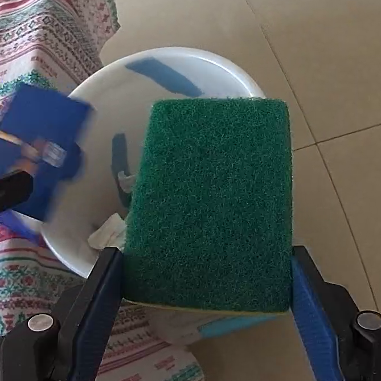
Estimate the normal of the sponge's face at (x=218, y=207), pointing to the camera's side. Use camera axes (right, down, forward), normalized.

x=-0.14, y=-0.40, z=-0.90

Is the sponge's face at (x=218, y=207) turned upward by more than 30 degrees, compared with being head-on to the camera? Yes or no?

no

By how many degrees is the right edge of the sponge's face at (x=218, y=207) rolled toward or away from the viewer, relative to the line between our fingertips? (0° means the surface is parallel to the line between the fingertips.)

6 degrees toward the viewer

